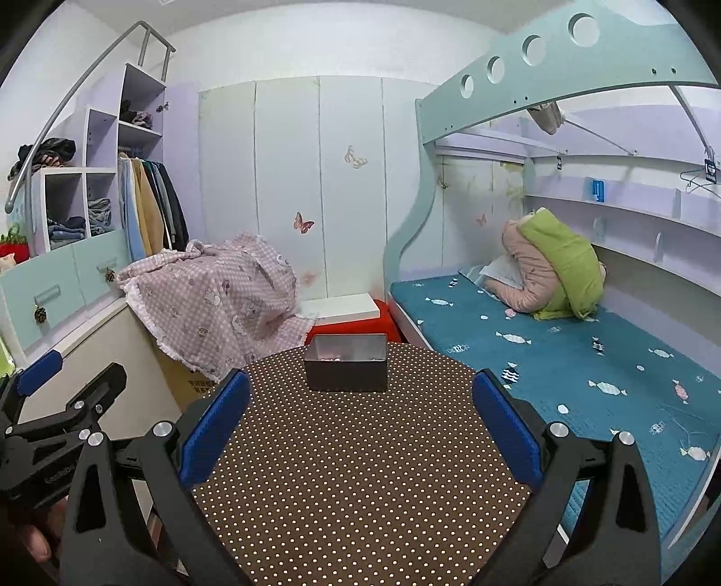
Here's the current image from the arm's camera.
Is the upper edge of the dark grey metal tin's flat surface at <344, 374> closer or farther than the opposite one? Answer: closer
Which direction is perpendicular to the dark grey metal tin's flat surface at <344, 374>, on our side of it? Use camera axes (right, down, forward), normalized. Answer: (-0.07, 0.33, -0.94)
